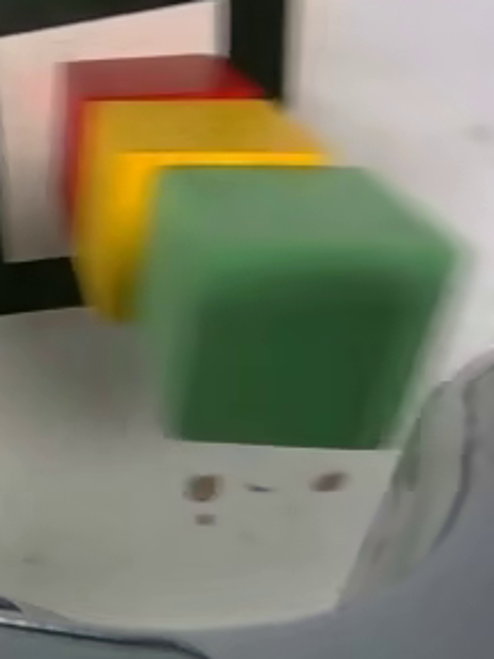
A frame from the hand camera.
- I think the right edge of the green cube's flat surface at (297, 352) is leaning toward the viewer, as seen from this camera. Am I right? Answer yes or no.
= no
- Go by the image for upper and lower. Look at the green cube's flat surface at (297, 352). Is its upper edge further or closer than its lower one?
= closer
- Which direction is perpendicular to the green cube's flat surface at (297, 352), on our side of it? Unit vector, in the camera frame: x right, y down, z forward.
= (0.23, 0.49, -0.84)
